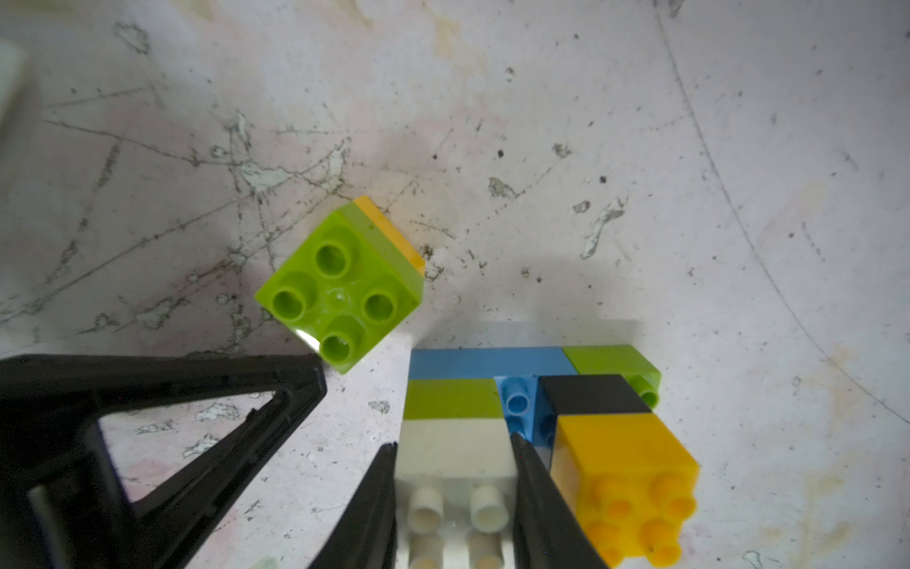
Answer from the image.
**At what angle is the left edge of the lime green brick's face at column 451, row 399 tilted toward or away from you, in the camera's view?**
away by 1°

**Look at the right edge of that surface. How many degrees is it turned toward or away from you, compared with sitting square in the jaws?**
toward by 1°

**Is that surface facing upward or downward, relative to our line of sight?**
up

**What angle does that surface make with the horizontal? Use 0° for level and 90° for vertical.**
89°

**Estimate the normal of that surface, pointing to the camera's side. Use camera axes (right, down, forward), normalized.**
x=-0.01, y=-0.94, z=-0.34

